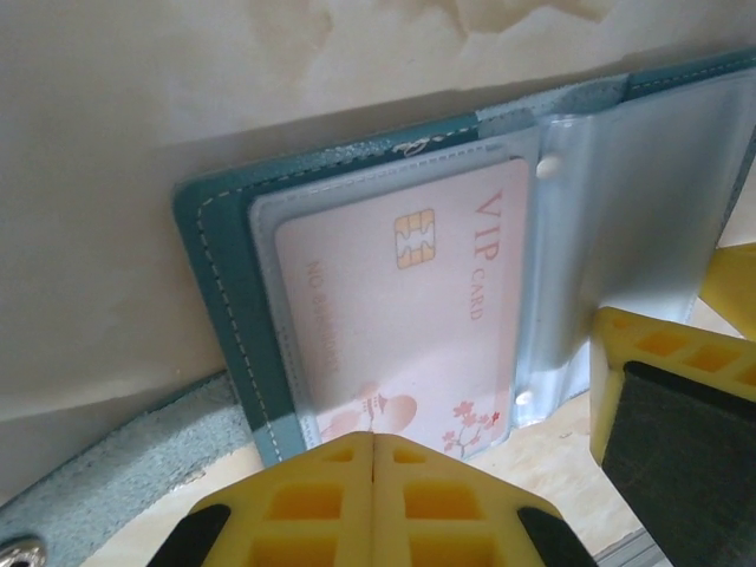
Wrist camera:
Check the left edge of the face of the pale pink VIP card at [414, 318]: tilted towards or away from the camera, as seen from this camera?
Towards.
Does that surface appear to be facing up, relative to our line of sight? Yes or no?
No.
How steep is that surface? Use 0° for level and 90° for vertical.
2 degrees.
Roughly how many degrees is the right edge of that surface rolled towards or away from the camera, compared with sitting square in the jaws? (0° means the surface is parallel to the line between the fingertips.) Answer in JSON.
{"direction": "away", "degrees": 25}
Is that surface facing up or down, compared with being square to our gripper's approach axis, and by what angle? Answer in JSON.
{"direction": "down", "degrees": 2}
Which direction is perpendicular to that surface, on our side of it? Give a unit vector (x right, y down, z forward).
(0.43, 0.42, -0.80)
